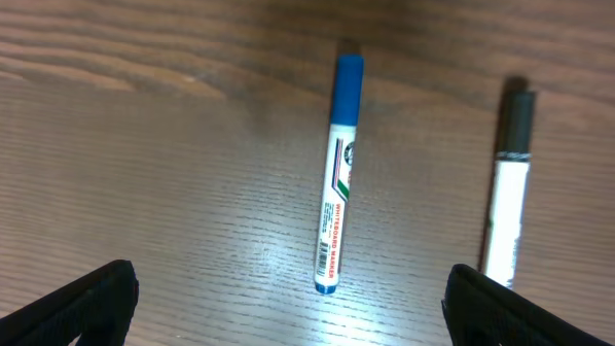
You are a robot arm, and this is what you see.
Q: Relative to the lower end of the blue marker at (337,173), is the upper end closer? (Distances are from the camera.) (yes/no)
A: yes
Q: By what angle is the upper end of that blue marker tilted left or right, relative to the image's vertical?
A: right by 7°
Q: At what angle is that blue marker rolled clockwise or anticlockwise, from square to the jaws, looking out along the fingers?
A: clockwise by 6°
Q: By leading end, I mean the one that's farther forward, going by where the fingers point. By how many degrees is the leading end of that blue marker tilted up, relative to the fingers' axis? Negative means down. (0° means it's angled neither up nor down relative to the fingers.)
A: 70
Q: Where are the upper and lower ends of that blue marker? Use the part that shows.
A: (351,54) and (322,293)
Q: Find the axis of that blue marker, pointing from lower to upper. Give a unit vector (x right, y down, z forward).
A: x=0.11, y=-0.98, z=-0.13
